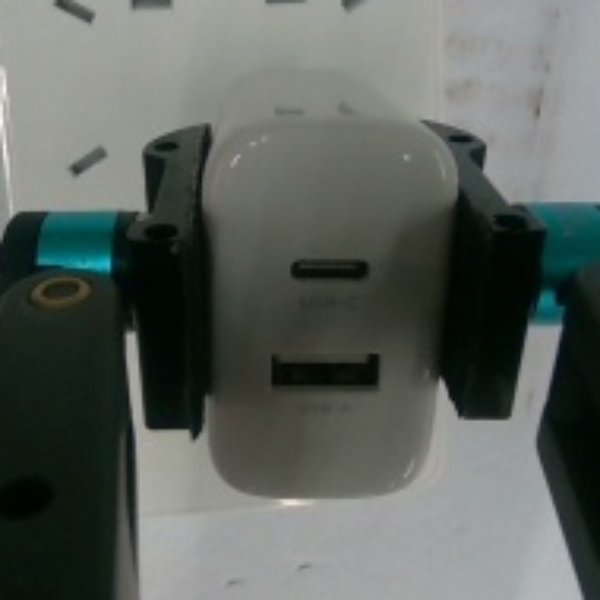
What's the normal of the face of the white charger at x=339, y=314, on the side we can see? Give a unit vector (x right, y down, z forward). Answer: x=0.07, y=0.39, z=-0.92
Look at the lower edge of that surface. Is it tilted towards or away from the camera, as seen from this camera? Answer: away
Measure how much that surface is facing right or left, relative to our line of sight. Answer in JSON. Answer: {"direction": "right", "degrees": 8}
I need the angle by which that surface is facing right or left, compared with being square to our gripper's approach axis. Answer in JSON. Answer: {"direction": "none", "degrees": 0}
